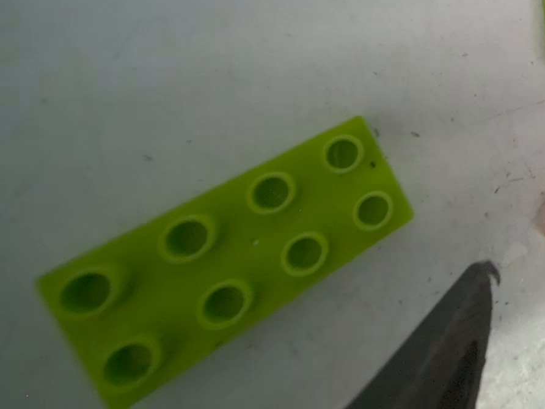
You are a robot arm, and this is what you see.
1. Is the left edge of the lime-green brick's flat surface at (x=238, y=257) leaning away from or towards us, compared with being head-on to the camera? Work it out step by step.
Normal (right, down, forward): (-0.19, 0.07, -0.98)
Result: Away
